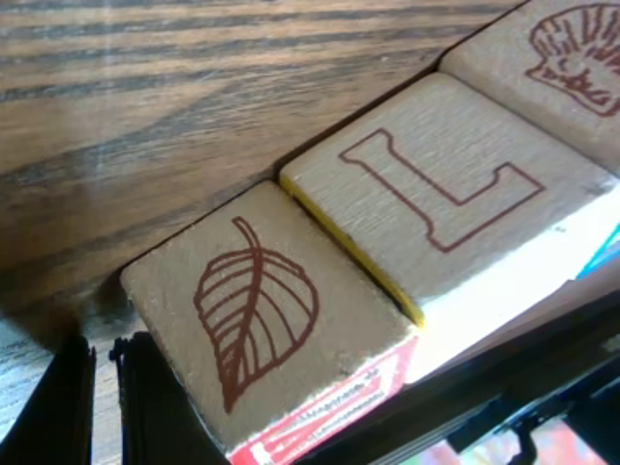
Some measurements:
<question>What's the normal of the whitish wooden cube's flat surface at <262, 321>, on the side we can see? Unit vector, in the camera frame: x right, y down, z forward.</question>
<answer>(0.09, -0.46, -0.88)</answer>
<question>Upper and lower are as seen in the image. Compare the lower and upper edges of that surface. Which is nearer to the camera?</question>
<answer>the lower edge</answer>
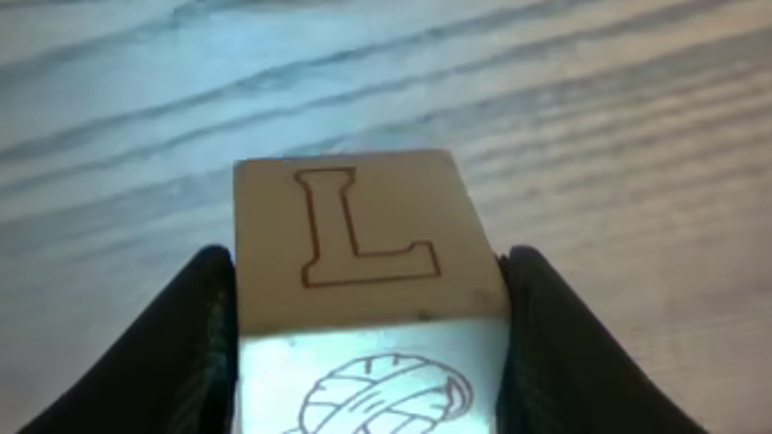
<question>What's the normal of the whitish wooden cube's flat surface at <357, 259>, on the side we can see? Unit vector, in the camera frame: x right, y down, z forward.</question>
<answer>(0.03, -0.69, -0.72)</answer>
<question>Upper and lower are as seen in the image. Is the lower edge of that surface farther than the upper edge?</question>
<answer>no</answer>
